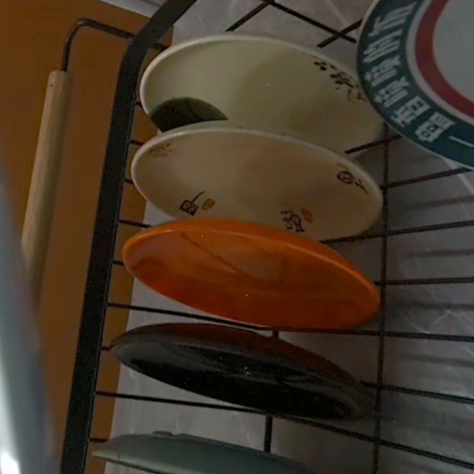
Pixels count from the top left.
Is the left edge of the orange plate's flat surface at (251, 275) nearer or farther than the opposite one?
Farther.
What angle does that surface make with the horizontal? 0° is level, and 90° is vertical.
76°.
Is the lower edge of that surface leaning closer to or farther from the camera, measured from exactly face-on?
Farther.
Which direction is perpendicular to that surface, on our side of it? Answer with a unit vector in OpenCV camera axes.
[-0.17, 0.86, -0.48]
